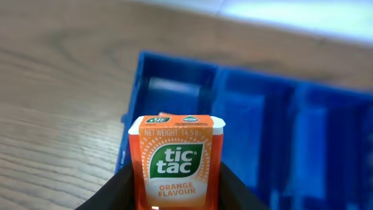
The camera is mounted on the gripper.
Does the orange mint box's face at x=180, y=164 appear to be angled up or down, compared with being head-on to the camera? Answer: down
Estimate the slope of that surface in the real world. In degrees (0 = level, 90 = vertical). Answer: 29°
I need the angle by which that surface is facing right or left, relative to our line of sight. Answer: 2° left
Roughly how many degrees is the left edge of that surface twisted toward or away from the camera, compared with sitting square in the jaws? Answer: 2° away
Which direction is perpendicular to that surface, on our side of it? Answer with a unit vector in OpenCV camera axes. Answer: [0.01, 0.28, -0.96]
